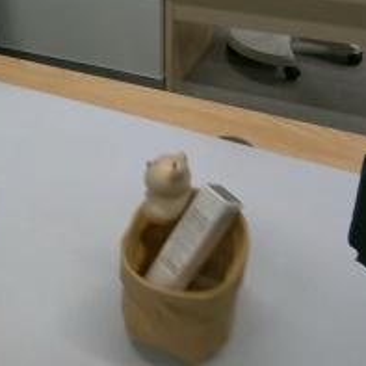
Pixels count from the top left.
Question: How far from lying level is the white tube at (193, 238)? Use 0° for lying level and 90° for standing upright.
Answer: 50°

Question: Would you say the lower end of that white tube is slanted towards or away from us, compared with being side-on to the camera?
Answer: away

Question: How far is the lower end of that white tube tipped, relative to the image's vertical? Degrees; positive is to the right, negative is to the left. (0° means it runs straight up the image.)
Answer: -35

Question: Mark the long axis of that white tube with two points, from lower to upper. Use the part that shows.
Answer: (158, 288) and (228, 190)

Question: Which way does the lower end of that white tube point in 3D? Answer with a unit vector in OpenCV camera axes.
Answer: (-0.55, 0.81, 0.20)

